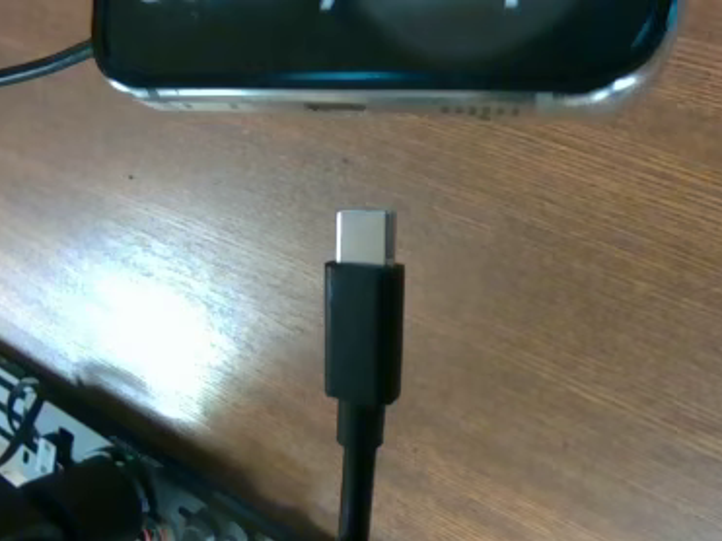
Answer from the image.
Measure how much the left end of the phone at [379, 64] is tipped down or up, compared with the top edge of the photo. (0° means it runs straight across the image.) 0 degrees.
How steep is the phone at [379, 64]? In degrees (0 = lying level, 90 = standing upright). 5 degrees.
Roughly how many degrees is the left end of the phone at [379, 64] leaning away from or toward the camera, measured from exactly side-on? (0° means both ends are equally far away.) Away by 23 degrees.
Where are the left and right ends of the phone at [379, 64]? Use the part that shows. [97, 67] and [667, 63]
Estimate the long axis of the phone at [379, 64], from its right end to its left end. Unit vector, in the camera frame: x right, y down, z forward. [-0.93, -0.10, 0.35]
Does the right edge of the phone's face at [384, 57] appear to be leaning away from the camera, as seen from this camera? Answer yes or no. No.
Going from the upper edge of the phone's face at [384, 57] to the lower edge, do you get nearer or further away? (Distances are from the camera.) Nearer.
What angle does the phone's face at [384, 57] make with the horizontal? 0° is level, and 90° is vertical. 11 degrees.
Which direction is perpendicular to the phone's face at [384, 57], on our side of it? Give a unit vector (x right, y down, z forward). [-0.34, -0.11, -0.93]
